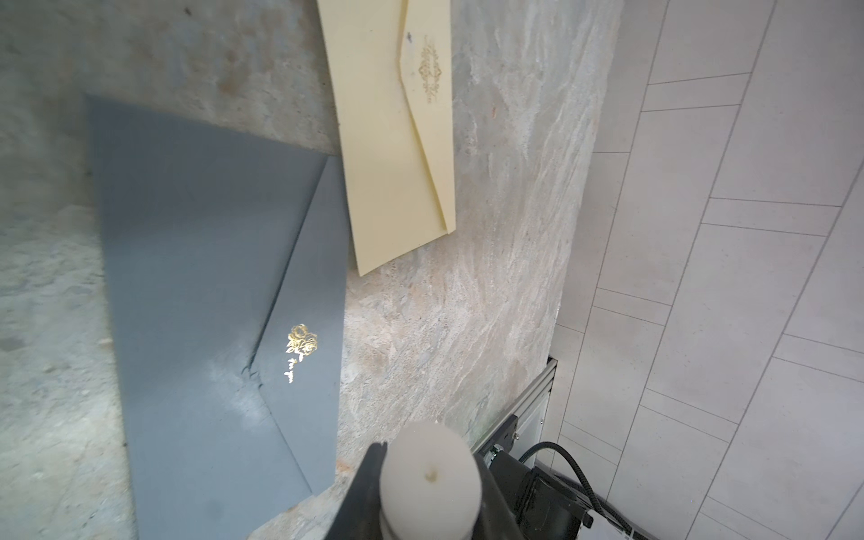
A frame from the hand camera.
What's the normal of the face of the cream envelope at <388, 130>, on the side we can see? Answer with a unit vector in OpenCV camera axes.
x=0.76, y=0.23, z=-0.60
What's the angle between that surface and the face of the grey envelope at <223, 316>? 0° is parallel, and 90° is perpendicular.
1 degree
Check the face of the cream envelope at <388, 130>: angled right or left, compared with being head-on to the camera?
Right
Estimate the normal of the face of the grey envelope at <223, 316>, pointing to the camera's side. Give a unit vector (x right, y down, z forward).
x=0.75, y=0.22, z=-0.62
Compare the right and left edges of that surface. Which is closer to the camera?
Left
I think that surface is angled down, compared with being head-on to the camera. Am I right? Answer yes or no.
Yes
